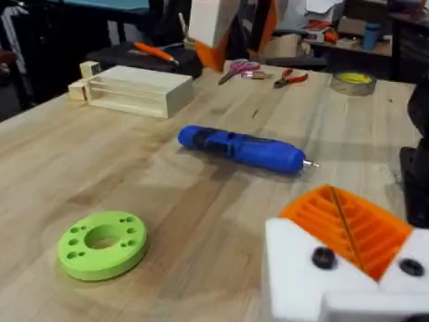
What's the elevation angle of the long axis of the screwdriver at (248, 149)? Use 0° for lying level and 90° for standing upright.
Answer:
2 degrees
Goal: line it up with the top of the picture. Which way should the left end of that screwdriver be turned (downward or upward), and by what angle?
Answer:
turn it 13 degrees downward
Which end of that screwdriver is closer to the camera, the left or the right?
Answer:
the right end
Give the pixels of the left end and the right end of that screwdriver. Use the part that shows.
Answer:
(178, 134) and (317, 165)
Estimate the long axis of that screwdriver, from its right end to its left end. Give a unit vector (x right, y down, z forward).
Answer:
(-0.87, -0.22, 0.44)
